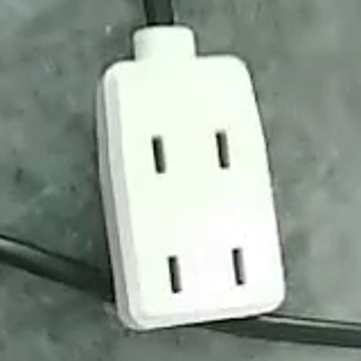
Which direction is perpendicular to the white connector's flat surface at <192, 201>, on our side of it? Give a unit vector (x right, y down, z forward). [0.15, -0.21, -0.97]
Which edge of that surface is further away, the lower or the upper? upper
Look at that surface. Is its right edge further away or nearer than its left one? further away
